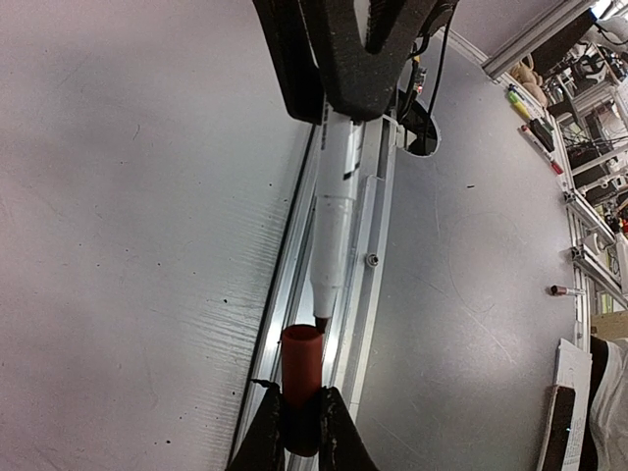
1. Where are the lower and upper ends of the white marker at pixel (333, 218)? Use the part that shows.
(321, 331) and (343, 105)
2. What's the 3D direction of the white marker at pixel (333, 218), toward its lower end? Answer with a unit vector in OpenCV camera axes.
(-0.09, 0.98, 0.16)
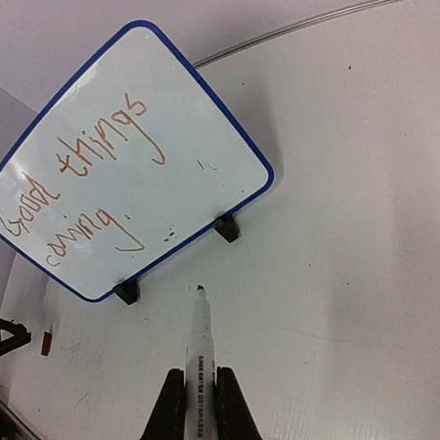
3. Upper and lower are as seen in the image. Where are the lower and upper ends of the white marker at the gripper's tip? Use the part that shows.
(199, 439) and (202, 286)
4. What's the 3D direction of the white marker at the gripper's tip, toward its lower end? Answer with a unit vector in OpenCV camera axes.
(0.05, 0.29, -0.96)
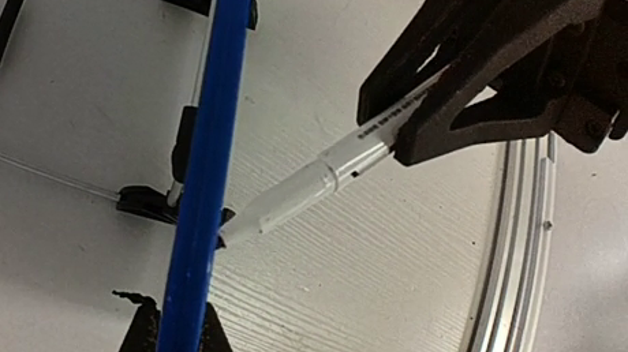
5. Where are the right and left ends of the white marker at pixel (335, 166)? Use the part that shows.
(441, 82) and (225, 244)
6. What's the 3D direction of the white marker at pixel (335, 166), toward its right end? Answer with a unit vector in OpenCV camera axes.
(0.78, -0.56, 0.30)
